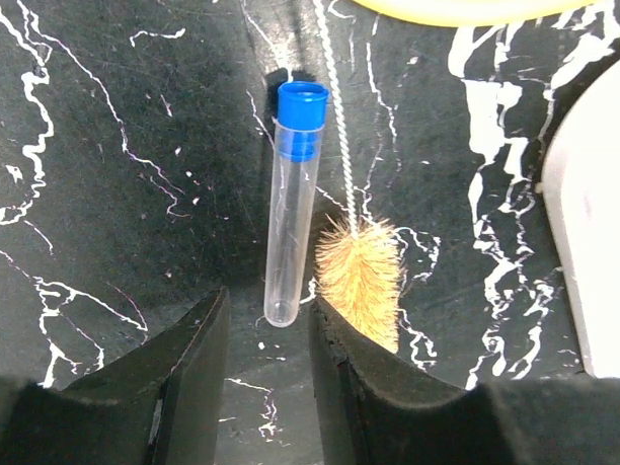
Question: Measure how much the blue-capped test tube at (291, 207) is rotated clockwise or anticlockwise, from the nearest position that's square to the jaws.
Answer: 3 deg clockwise

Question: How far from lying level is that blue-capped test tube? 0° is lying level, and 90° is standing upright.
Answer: 3 deg

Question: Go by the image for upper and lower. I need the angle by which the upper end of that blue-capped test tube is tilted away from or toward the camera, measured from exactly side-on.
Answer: 37 deg toward

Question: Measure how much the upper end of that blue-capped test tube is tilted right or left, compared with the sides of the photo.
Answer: 6 deg right

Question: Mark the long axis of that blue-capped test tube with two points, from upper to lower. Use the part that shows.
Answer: (304, 81) and (278, 326)

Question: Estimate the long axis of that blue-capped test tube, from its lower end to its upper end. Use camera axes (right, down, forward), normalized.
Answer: x=0.11, y=-0.79, z=-0.60

